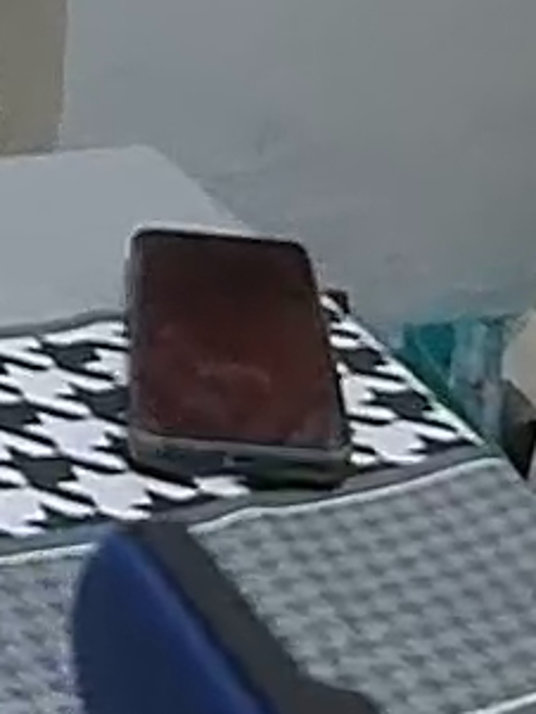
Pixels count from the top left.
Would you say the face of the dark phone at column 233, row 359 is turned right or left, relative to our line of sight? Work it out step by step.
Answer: Normal (right, down, forward): x=0.15, y=-0.86, z=-0.49
Result: Right
